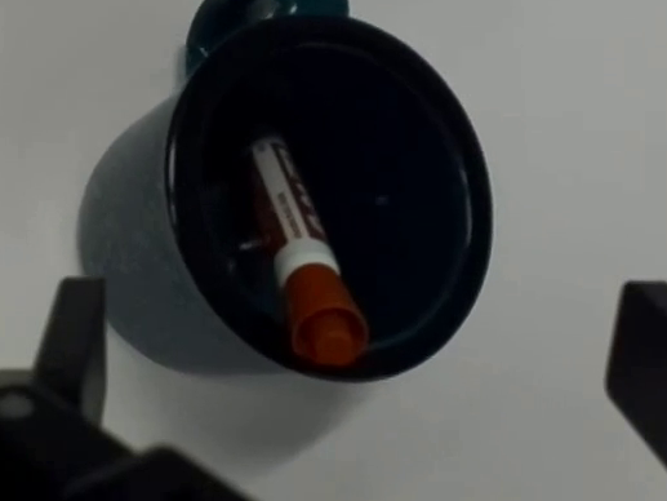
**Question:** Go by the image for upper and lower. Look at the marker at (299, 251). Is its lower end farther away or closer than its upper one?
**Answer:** closer

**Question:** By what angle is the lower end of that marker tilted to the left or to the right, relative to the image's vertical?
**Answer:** 18° right

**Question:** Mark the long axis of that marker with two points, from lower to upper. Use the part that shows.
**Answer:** (337, 368) and (261, 136)

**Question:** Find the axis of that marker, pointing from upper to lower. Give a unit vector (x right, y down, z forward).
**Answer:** (0.22, 0.59, -0.78)

